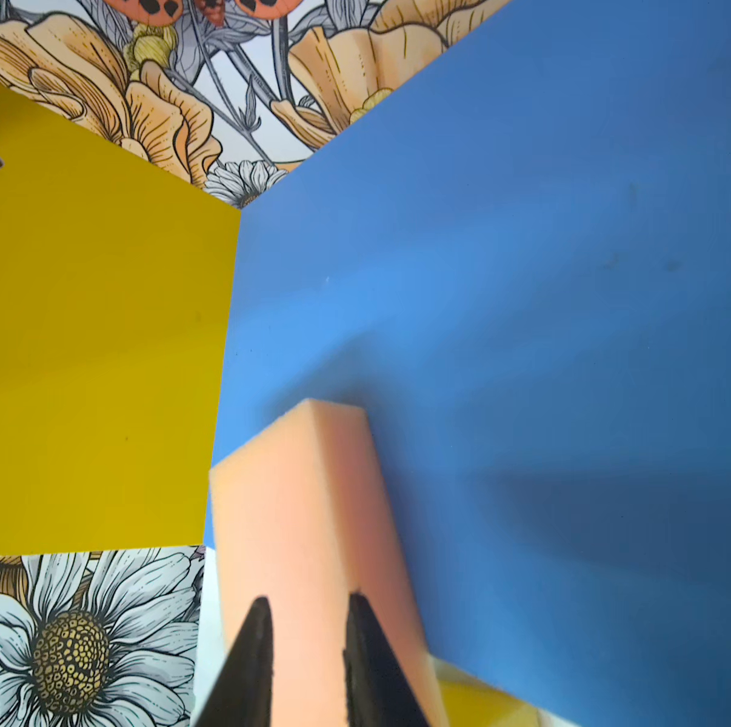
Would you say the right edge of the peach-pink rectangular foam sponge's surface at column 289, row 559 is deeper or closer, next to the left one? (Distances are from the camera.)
Closer.

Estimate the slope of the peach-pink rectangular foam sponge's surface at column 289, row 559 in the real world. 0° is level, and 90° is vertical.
1 deg.

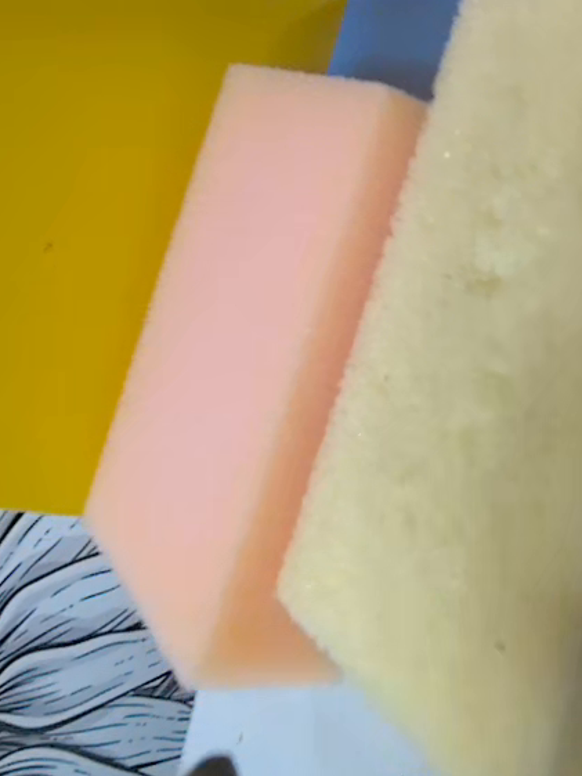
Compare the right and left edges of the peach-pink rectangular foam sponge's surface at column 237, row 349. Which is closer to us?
Right.

